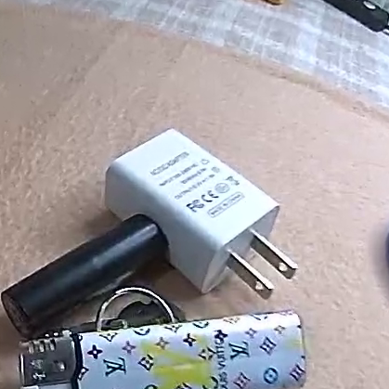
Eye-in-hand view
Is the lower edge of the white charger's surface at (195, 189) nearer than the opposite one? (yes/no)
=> Yes.
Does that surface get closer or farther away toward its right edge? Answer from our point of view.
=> Farther away.
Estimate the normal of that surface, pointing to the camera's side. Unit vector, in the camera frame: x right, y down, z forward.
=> [0.16, -0.71, -0.69]
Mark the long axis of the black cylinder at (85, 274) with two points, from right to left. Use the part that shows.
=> (160, 228) and (10, 320)
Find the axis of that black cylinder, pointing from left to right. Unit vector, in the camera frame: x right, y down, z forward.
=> [0.69, -0.41, 0.60]
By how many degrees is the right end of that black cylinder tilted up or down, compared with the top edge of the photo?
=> Up by 31°.
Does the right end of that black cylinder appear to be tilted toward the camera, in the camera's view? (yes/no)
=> No.
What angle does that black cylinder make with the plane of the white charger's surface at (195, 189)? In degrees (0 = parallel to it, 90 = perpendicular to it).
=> 0°.
